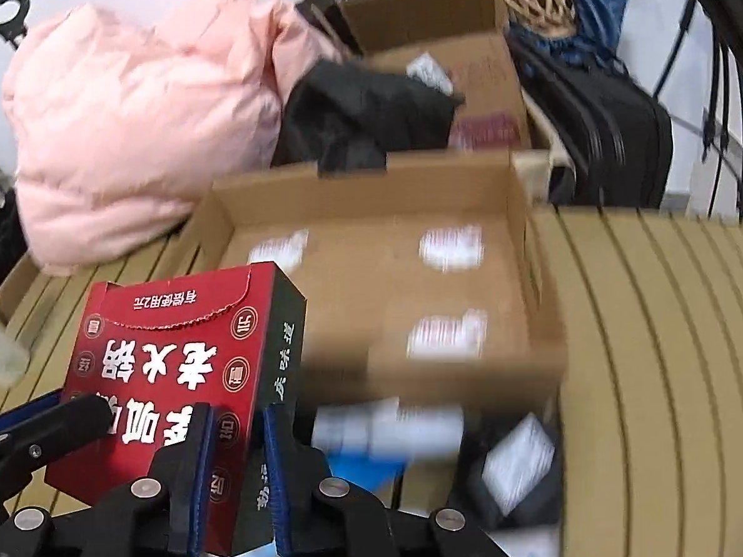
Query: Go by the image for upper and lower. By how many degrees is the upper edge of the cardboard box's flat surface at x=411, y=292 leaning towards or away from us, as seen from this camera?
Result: 40° away from us
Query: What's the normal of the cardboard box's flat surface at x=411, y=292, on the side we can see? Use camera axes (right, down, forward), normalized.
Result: [-0.13, -0.66, -0.74]
